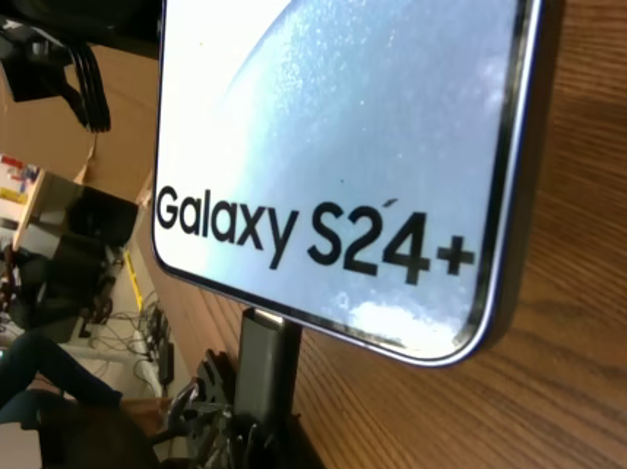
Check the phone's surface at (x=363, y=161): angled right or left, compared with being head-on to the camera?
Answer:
Left.
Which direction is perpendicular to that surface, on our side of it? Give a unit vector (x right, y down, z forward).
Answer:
[-0.64, 0.00, -0.77]
